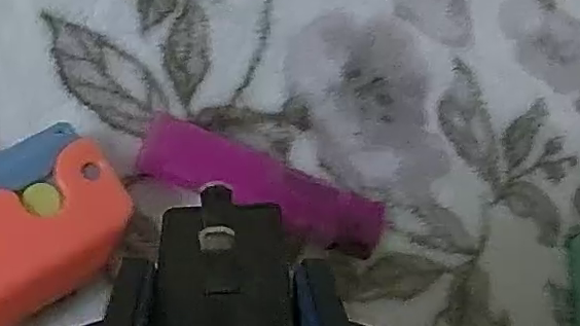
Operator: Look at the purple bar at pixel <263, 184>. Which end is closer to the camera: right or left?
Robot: left
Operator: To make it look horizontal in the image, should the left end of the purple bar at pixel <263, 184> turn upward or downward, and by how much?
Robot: turn it 24° down
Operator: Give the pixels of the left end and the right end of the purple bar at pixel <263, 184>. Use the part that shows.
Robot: <147, 132> and <381, 234>
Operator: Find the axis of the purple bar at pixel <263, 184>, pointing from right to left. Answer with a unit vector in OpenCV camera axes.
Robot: (-0.88, -0.39, -0.26)
